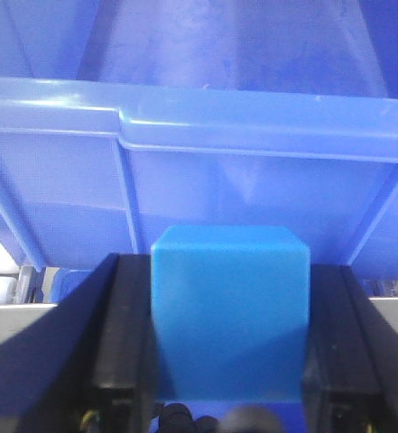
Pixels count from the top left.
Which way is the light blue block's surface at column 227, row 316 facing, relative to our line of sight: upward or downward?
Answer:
Downward.
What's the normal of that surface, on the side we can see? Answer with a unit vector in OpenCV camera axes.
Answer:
x=-0.01, y=0.23, z=-0.97
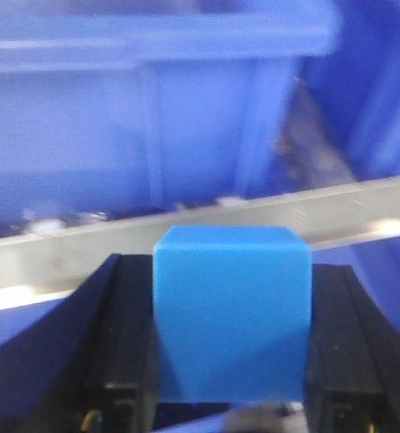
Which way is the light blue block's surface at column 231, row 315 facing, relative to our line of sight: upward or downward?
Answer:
Downward.
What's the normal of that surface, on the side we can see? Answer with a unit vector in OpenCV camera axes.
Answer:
x=-0.04, y=0.11, z=-0.99
